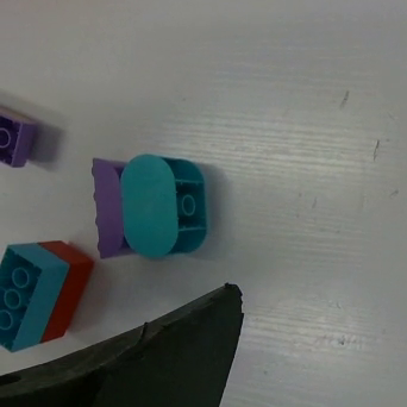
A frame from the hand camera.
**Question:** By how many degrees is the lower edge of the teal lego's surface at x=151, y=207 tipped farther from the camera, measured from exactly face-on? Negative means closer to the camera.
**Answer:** 2

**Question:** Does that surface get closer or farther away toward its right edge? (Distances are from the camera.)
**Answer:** Closer.

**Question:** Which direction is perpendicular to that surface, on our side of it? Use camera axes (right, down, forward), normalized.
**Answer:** (-0.53, 0.01, -0.85)

